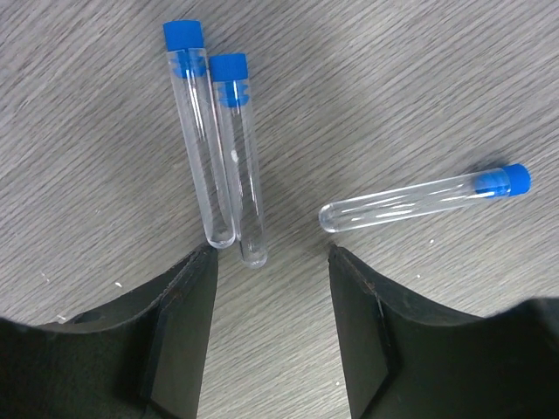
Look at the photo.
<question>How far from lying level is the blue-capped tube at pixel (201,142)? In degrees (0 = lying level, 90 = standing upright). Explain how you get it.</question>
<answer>Ends: lower (222,248); upper (178,20)
Axis, upper to lower (right, down, forward): [0.10, 0.90, 0.42]
Up: [0.04, 0.36, -0.93]
Result: 3 degrees</answer>
